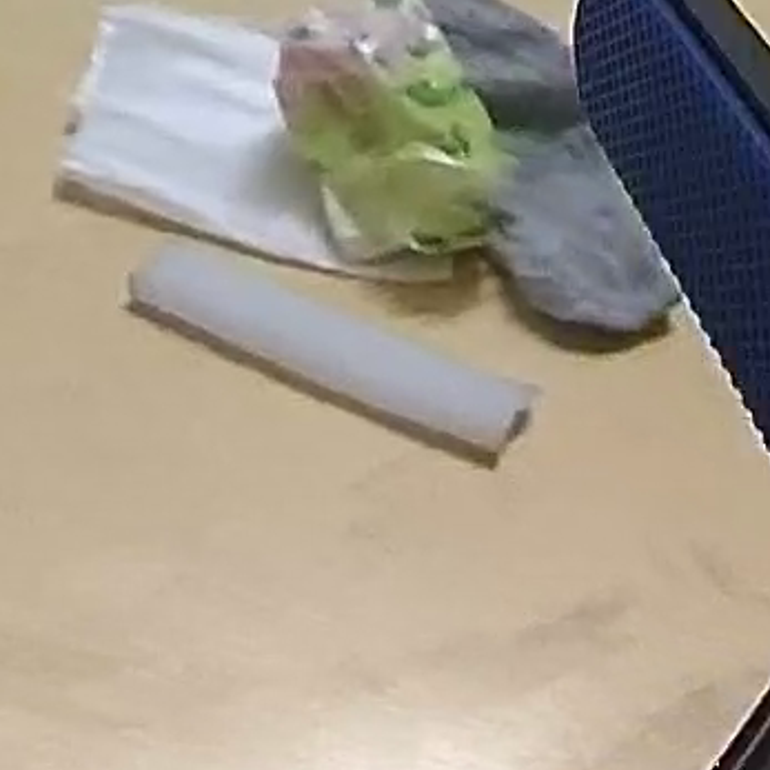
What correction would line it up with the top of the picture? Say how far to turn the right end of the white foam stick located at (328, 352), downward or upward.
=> Turn it up by 24°
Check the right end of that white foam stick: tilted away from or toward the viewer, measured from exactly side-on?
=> Toward
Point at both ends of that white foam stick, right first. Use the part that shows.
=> (520, 432) and (139, 262)
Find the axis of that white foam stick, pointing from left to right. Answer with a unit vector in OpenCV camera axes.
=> x=0.88, y=0.43, z=-0.17
